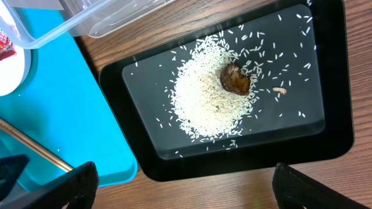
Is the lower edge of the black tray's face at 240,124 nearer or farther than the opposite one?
farther
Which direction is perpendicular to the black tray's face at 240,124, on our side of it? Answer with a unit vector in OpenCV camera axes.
(-0.19, 0.38, -0.91)
